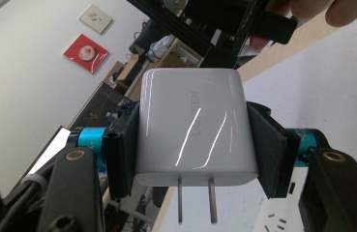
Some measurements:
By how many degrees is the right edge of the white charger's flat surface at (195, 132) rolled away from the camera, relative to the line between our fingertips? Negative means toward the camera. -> 0
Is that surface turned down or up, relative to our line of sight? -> Up
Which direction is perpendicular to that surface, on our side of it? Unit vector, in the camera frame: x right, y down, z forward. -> x=0.02, y=-0.47, z=-0.88
